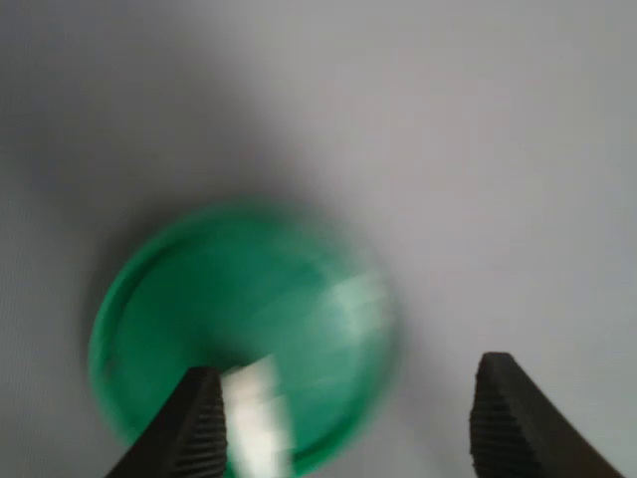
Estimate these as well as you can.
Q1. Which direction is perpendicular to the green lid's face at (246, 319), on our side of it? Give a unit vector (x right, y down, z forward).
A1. (0.09, 0.30, -0.95)

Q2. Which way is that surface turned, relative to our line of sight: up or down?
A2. down

